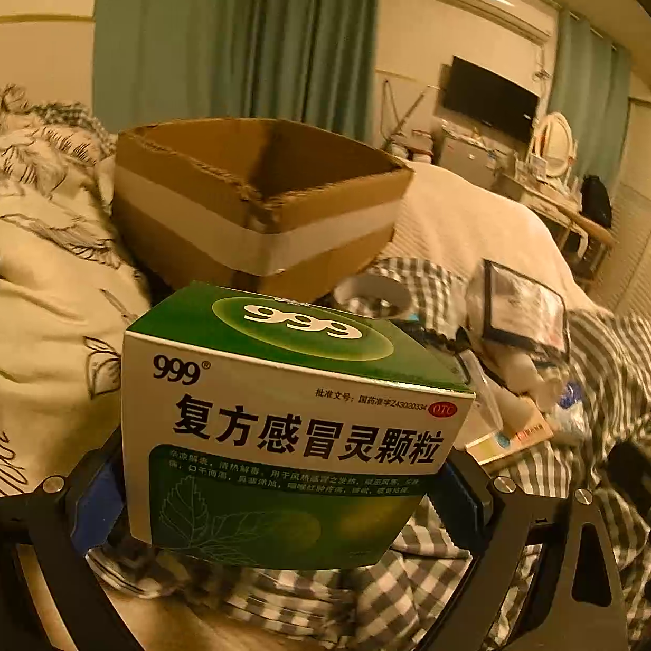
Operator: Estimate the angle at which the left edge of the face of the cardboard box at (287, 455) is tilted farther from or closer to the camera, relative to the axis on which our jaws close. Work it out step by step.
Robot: Normal (right, down, forward): (0.17, 0.26, -0.95)
Line between the fingertips: (0.99, 0.01, 0.16)
Result: closer to the camera by 1 degree
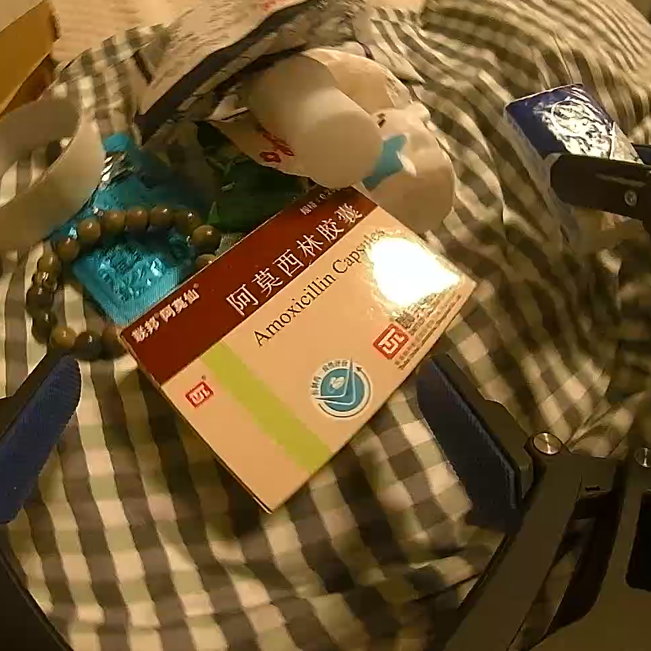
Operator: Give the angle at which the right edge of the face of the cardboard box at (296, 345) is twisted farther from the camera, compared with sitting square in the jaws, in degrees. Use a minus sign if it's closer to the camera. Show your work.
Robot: Normal (right, down, forward): (0.16, -0.39, -0.91)
Line between the fingertips: (0.98, -0.02, 0.20)
Result: -1
